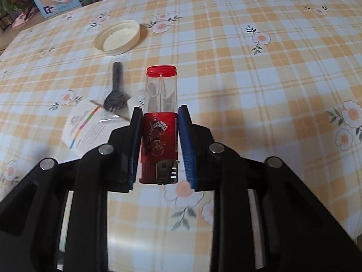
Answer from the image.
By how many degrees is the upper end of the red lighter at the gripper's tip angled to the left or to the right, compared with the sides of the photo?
0°
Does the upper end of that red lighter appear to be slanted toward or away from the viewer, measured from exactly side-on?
away
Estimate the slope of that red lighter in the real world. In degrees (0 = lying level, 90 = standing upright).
11°
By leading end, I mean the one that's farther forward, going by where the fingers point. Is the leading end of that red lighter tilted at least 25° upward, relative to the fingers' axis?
yes
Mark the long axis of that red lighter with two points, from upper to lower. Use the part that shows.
<160, 65> and <159, 184>
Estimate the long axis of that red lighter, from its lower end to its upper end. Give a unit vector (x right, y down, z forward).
[-0.04, -0.97, 0.23]
